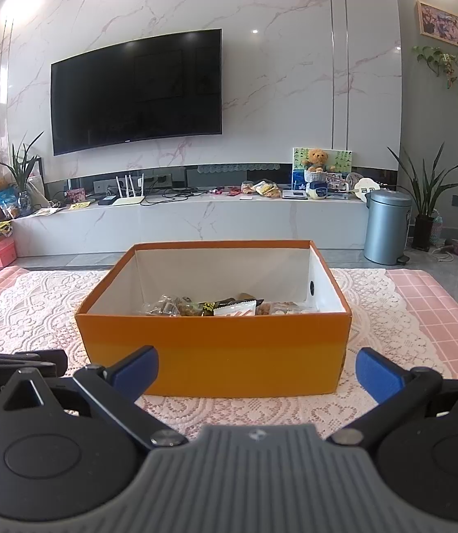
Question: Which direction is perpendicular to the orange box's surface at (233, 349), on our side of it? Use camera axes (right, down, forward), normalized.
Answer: x=-0.06, y=0.42, z=-0.91

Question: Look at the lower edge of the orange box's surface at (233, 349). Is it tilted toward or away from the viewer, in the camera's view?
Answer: away from the viewer

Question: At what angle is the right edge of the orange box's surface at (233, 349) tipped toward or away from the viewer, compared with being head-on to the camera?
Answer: 3 degrees toward the viewer

